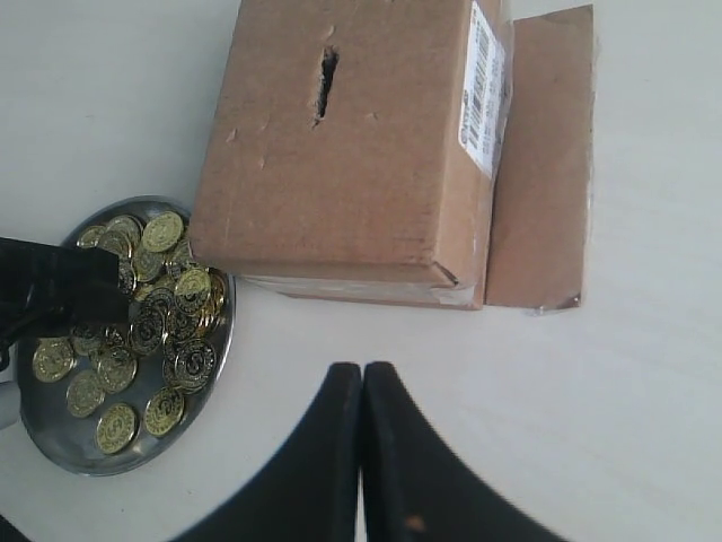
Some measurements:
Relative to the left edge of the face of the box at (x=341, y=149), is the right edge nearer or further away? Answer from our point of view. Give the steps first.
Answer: Normal (right, down, forward): (-0.36, -0.26, -0.89)
Result: Nearer
